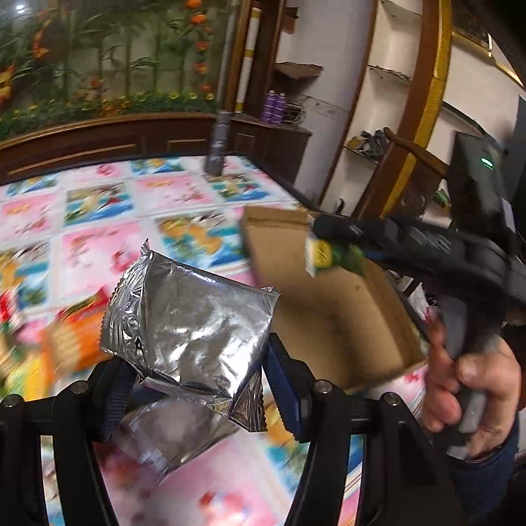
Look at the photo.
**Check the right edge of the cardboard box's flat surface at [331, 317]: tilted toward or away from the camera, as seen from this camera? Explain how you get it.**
Normal (right, down, forward): (0.29, -0.71, -0.64)
Result: Away from the camera.

